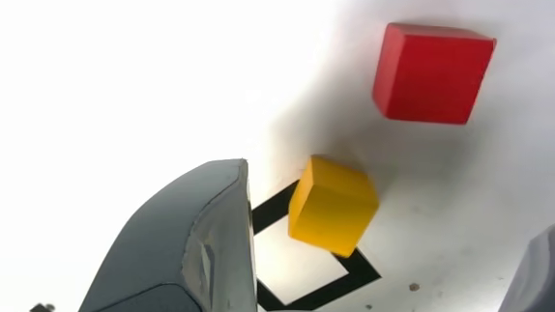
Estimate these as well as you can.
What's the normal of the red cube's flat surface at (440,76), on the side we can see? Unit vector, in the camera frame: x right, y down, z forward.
x=-0.06, y=0.41, z=-0.91

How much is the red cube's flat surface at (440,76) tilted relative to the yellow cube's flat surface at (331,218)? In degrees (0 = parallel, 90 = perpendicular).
1 deg

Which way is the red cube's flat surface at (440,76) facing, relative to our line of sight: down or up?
Down

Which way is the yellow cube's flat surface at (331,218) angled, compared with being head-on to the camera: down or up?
Down

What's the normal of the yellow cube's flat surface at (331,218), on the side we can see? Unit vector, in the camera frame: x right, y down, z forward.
x=-0.04, y=0.41, z=-0.91

